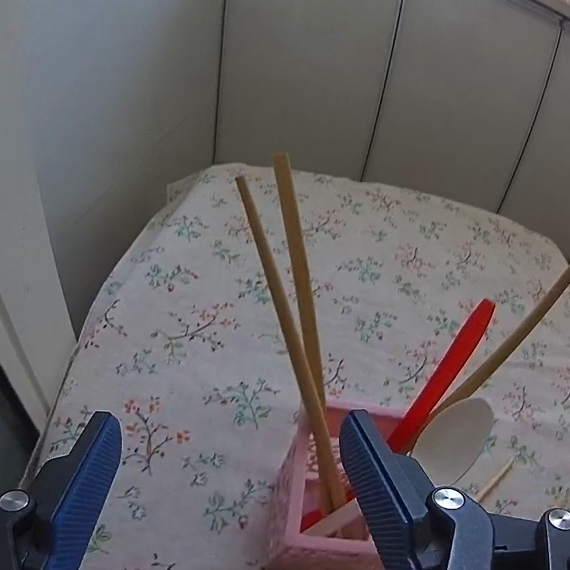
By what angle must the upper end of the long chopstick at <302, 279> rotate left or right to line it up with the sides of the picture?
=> Turn it 9° right
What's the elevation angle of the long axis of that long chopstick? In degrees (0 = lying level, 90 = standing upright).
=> 52°
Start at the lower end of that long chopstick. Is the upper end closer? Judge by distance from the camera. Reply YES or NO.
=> YES
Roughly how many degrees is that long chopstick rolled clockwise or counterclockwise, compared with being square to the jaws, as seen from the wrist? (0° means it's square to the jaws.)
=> 12° counterclockwise
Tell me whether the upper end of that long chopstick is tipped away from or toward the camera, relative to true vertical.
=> Away
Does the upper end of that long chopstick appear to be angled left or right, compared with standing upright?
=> Left
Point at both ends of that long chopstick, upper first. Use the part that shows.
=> <278, 153> and <320, 407>
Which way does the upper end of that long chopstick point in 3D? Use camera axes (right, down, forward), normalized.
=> [-0.17, -0.97, -0.17]
